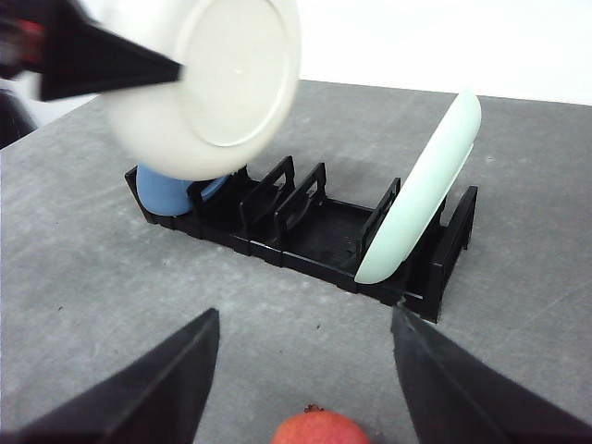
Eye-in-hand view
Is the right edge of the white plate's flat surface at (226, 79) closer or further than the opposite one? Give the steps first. Normal (right, down, forward): (0.67, 0.45, -0.59)
Result: further
